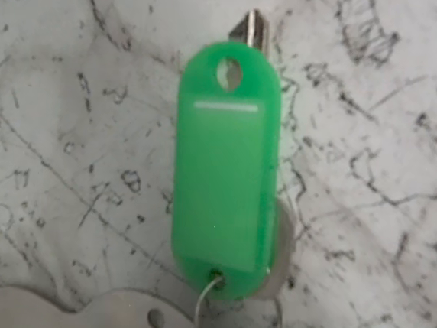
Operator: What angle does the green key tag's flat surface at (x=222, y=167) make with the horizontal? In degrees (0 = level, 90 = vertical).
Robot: 0°.
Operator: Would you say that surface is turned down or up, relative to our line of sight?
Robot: Down.
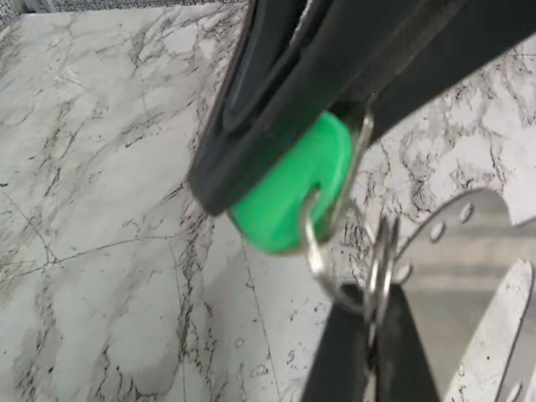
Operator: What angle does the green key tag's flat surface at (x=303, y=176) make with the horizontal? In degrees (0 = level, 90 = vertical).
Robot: 34°.
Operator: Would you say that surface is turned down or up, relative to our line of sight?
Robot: Up.
